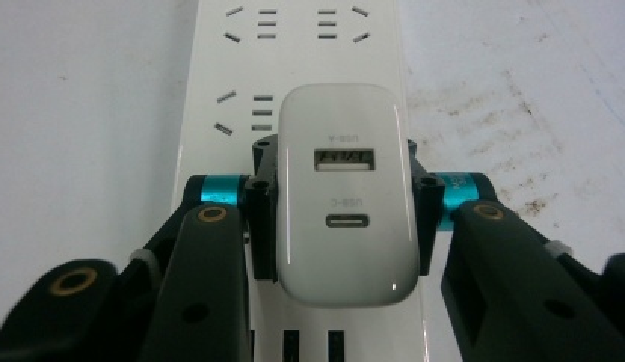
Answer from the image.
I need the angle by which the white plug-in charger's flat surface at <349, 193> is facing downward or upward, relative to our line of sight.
up by 15°

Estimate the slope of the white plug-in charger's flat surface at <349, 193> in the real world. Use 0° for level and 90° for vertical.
2°

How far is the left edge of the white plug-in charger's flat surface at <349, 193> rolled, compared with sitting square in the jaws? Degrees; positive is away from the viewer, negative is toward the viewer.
3

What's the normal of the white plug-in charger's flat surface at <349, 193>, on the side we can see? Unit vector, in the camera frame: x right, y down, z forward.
[-0.02, -0.30, -0.95]

